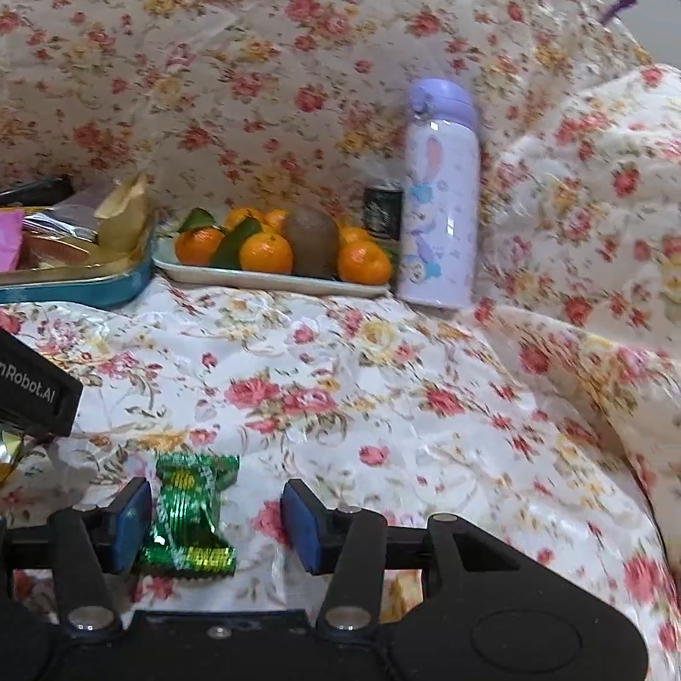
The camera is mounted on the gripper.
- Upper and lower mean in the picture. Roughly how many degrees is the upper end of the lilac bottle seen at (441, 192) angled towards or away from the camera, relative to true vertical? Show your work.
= Ends: upper (441, 79); lower (430, 306)
Axis, lower to upper (right, down, forward): [0.14, -0.98, -0.15]
Up: [0.16, -0.86, -0.48]
Result: 19° away from the camera.
